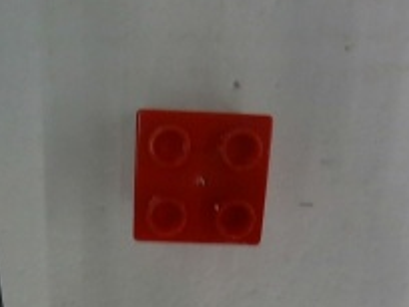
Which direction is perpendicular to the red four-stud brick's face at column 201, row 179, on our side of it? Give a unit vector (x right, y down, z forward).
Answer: (0.12, 0.09, -0.99)
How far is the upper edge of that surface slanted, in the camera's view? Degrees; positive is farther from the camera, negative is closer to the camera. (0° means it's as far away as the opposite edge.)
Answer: -8
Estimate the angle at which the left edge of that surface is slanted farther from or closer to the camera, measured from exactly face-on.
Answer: closer by 7 degrees
